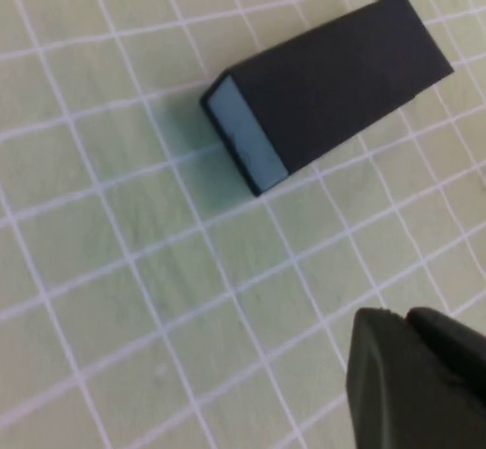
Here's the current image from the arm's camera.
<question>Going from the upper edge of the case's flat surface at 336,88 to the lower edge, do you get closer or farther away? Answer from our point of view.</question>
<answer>Closer</answer>
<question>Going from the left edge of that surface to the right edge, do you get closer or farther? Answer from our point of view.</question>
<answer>Farther</answer>
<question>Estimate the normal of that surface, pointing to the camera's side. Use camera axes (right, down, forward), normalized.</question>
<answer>x=0.46, y=-0.29, z=-0.84</answer>
